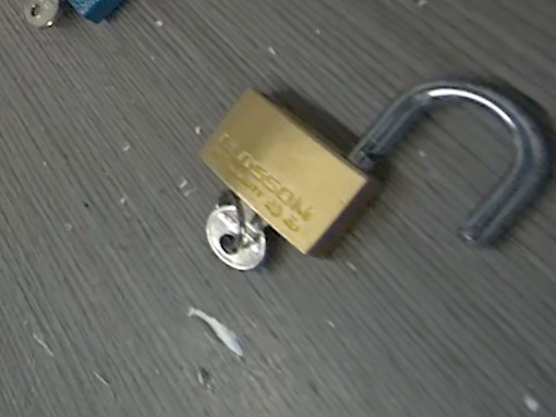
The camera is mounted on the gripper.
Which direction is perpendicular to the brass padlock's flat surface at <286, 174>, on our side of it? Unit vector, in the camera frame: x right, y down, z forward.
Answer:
(-0.48, -0.13, -0.87)
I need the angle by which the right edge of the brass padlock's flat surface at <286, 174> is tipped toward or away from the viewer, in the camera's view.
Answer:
29° toward the viewer.
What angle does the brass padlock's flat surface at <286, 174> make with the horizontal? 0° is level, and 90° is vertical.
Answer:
2°.
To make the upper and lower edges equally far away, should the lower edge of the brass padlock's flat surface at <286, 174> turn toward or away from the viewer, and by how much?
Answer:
Turn it 10° away from the viewer.
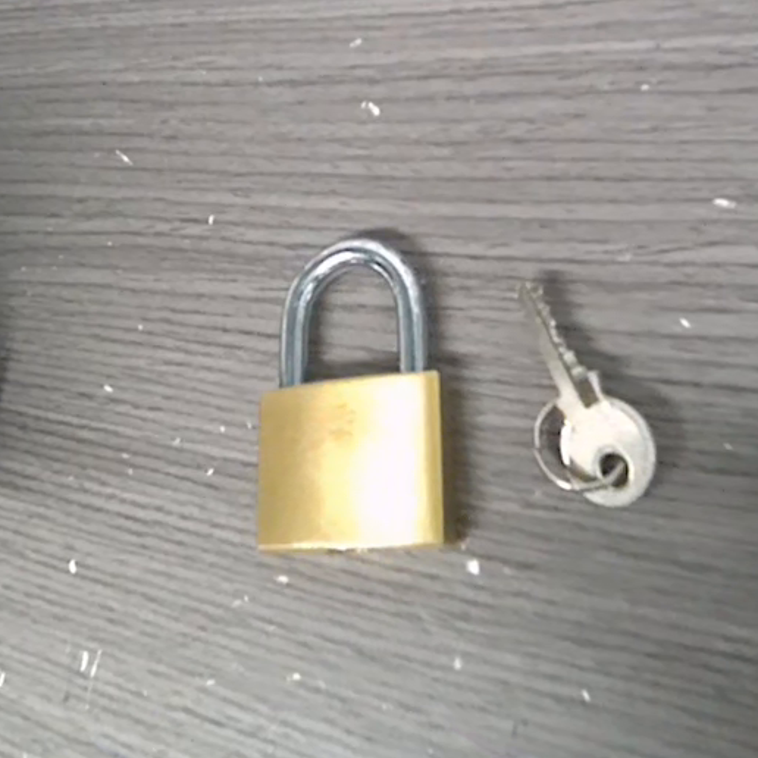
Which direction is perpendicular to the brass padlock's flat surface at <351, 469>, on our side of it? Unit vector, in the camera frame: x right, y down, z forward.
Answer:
(-0.41, -0.20, -0.89)
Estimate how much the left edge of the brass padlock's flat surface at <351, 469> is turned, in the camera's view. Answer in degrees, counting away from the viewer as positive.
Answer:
26
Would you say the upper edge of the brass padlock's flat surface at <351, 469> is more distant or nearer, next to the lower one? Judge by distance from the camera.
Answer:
More distant.
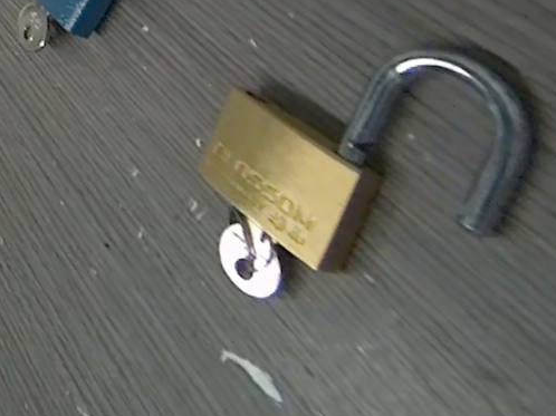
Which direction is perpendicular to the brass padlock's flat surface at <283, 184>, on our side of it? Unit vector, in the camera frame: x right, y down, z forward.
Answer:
(-0.60, -0.02, -0.80)
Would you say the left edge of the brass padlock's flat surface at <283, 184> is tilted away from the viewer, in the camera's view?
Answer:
Yes.
